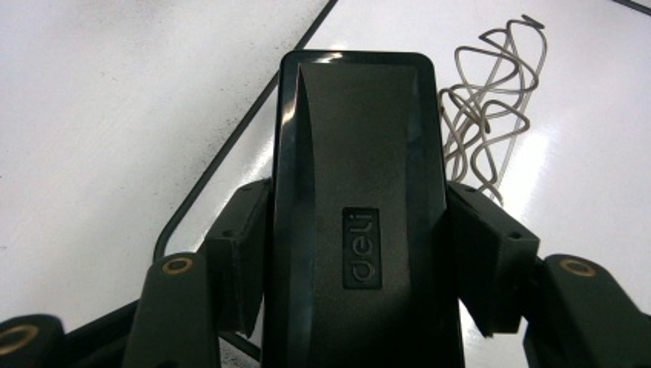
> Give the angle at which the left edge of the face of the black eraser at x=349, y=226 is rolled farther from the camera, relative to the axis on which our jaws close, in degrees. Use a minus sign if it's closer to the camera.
-3
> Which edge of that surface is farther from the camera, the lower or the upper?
Upper.
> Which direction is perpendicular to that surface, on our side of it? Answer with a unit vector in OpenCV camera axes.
x=0.05, y=-0.30, z=-0.95
